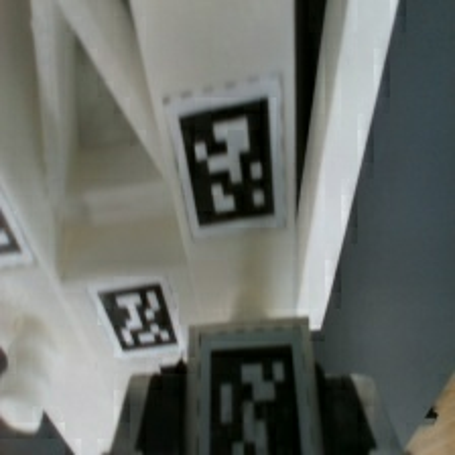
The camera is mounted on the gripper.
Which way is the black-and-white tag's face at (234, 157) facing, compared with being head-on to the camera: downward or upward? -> Down.
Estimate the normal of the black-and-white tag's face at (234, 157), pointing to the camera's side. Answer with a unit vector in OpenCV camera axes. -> [-0.03, 0.73, -0.68]
